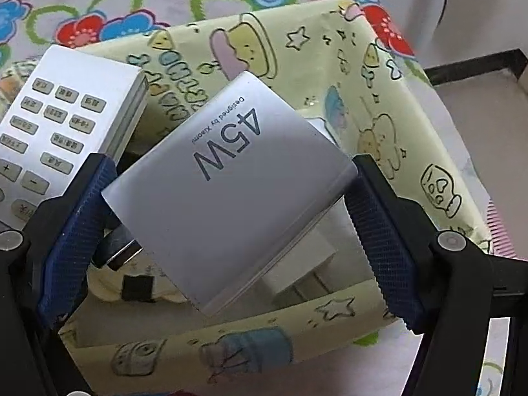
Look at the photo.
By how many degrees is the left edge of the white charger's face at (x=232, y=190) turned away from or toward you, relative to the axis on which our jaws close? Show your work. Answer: Normal (right, down, forward): (-0.01, -0.20, -0.98)
Line between the fingertips: (1.00, -0.01, 0.09)
Result: 5° away from me
